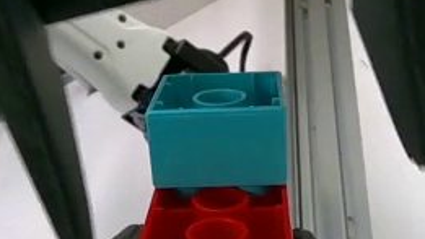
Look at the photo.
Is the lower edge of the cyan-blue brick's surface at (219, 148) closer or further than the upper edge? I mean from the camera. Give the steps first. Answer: Normal (right, down, forward): [-0.06, 0.33, -0.94]
Result: further
